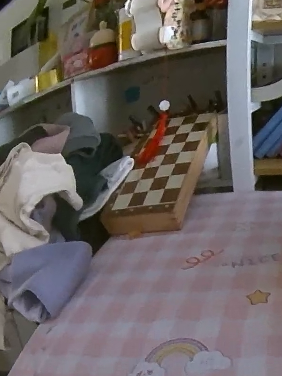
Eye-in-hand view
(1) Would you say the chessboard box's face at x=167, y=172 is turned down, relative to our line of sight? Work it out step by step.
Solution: Normal (right, down, forward): (-0.38, -0.71, -0.60)
Result: no
